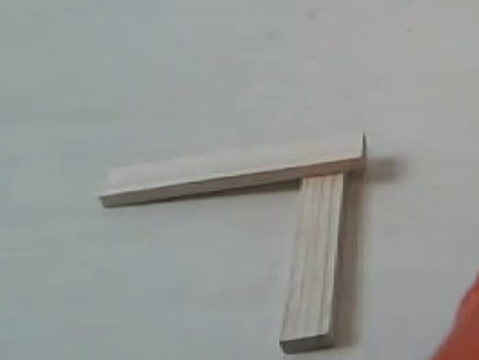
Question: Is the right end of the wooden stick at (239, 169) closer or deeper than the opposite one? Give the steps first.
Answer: Ends: right (365, 149); left (99, 191)
Axis, left to right (right, down, forward): [0.93, -0.14, -0.33]
Result: closer

